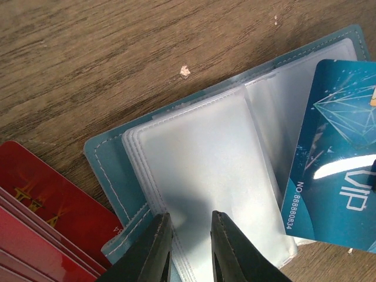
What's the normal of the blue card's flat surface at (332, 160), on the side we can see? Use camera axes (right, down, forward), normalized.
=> (-0.31, 0.28, -0.91)
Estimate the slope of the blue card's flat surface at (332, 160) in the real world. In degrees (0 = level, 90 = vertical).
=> 41°
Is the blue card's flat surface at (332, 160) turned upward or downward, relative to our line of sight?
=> down
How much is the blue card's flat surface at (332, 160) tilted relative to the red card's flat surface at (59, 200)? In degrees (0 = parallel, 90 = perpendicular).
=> 49°
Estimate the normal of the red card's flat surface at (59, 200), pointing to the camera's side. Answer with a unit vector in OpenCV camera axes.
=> (0.43, -0.09, -0.90)
